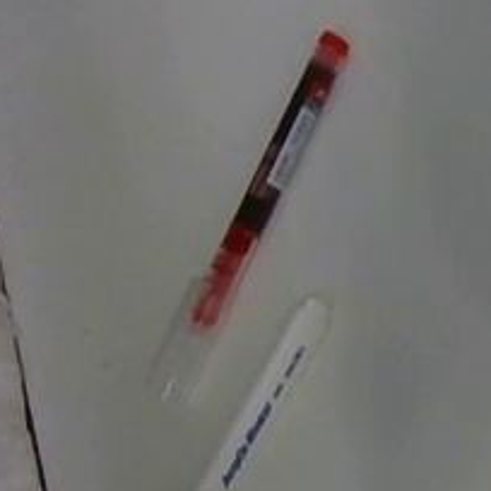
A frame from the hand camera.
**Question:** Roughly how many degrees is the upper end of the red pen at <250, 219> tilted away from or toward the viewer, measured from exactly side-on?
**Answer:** 5° away

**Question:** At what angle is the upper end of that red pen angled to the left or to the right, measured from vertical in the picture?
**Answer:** 26° right

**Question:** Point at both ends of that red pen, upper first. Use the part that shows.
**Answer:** <341, 37> and <162, 398>

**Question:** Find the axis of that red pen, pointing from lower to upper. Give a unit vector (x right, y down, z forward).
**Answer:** [0.45, -0.89, 0.06]

